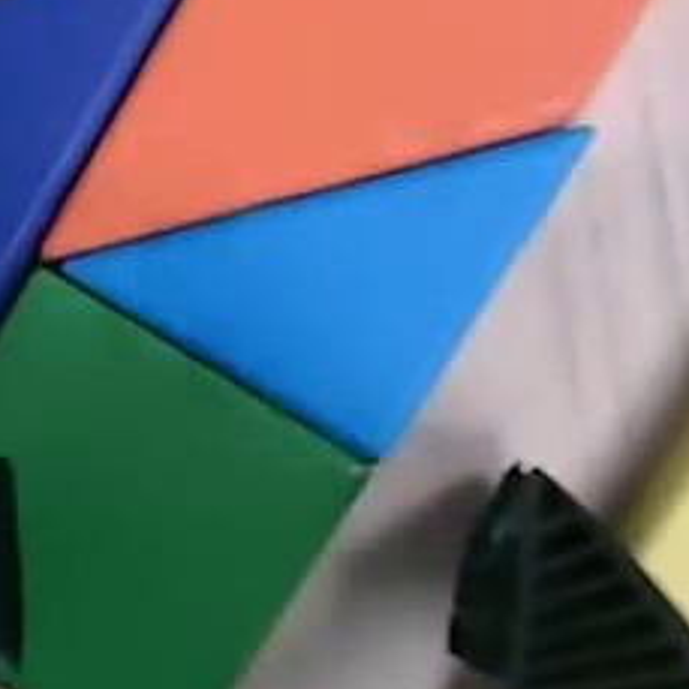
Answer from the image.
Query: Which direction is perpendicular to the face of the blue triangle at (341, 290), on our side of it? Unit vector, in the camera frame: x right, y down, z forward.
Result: (0.00, 0.01, -1.00)
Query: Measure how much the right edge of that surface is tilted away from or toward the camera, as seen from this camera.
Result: 0°
